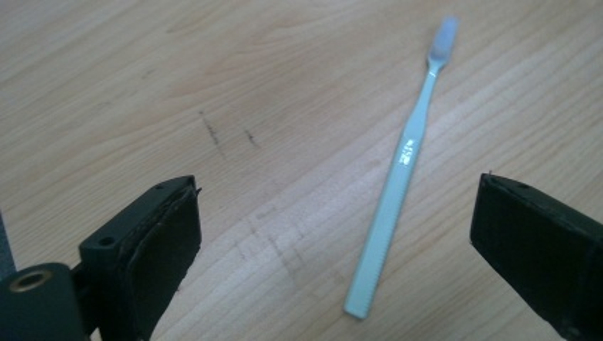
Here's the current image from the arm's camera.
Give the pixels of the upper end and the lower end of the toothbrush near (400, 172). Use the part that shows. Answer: (449, 17) and (354, 316)
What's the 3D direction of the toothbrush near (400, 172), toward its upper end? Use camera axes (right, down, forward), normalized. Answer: (0.37, -0.89, 0.26)
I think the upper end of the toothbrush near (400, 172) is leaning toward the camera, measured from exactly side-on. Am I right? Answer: No
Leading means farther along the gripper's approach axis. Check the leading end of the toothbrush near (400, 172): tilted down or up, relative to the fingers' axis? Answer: Up
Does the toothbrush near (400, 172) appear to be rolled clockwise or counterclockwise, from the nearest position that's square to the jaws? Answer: Clockwise
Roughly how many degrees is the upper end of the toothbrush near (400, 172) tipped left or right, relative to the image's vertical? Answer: 18 degrees right
